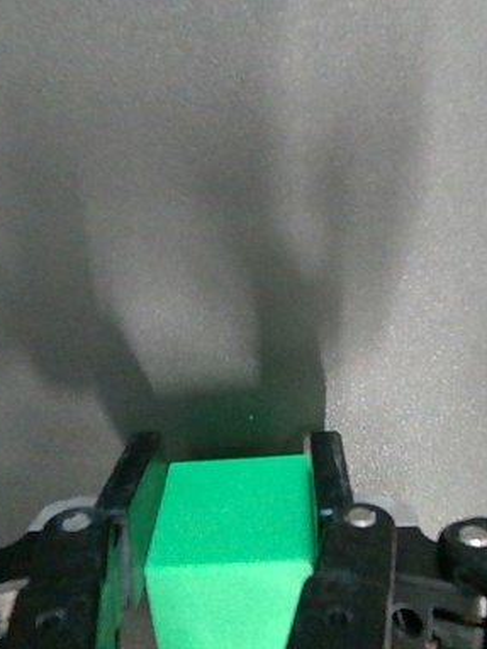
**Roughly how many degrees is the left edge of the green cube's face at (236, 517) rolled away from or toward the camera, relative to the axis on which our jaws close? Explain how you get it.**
Normal (right, down, forward): [-0.08, -0.86, -0.51]
Line between the fingertips: [1.00, -0.02, -0.06]
Result: Away by 2 degrees.

